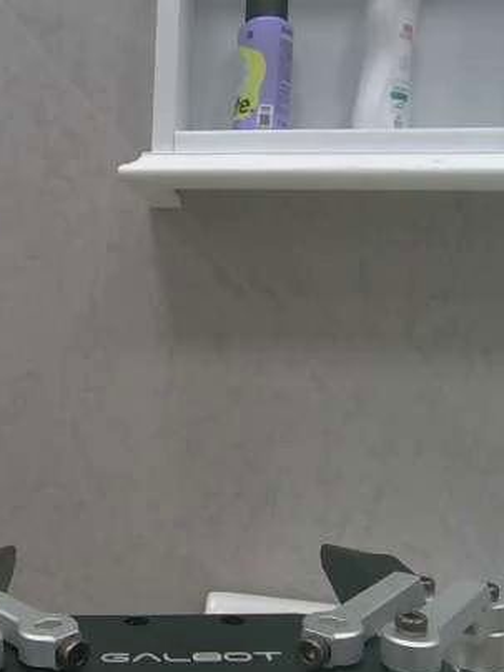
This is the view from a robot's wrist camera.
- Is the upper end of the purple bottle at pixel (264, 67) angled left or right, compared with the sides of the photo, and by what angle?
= Right by 3°.
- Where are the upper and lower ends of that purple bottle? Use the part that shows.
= (267, 0) and (261, 129)
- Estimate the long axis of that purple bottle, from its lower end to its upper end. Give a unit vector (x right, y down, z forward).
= (0.04, -1.00, 0.03)
